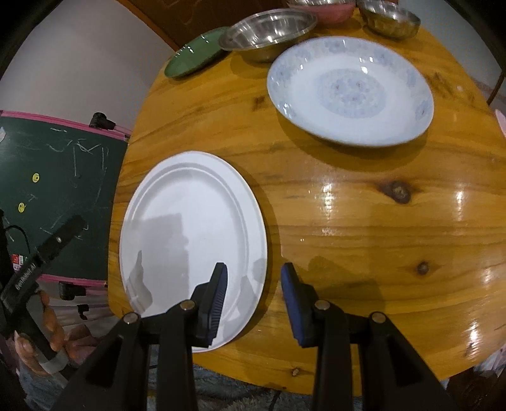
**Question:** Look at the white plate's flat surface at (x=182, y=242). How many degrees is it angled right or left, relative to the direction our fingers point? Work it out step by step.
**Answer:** Normal (right, down, forward): x=-0.38, y=-0.21, z=-0.90
Fingers: x=0.00, y=-0.20, z=0.98
Result: left by 24°

